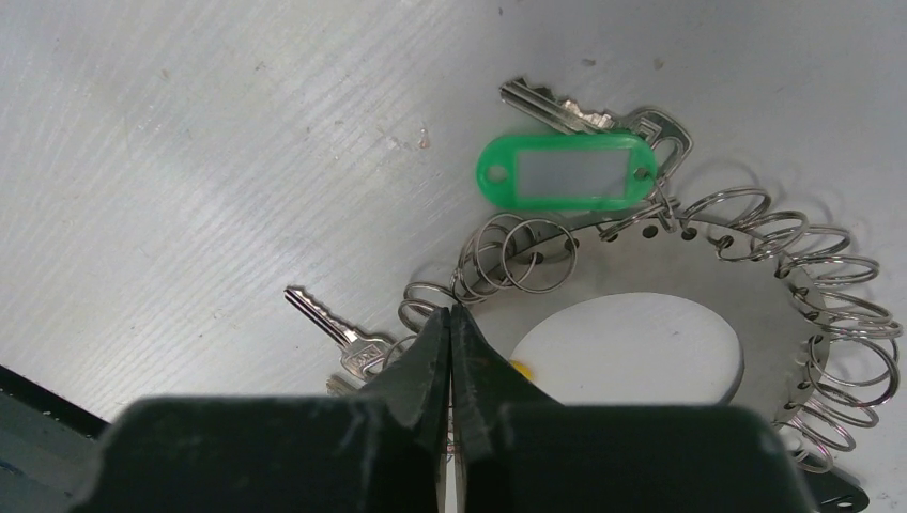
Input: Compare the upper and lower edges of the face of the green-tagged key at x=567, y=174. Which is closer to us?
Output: Upper.
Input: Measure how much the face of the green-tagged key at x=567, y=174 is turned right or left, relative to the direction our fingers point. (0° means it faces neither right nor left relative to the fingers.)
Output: 5 degrees left.
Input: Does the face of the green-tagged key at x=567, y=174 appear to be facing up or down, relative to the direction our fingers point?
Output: Up.
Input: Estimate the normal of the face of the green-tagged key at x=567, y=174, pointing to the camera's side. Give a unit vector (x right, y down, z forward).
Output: [-0.08, 0.52, -0.85]
